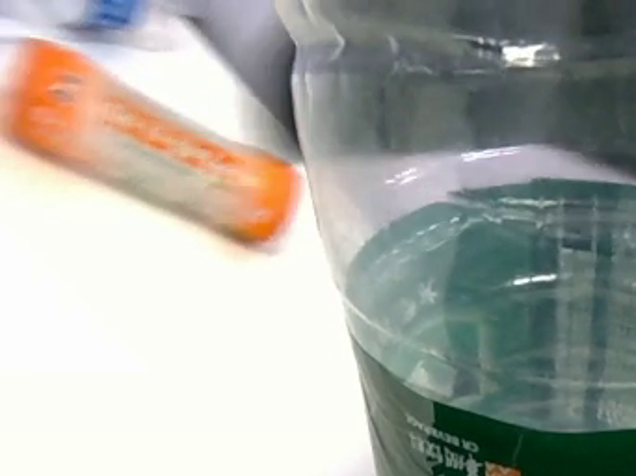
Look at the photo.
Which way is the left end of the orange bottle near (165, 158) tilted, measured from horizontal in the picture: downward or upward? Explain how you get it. Ends: left (8, 83); right (291, 216)
Result: Upward
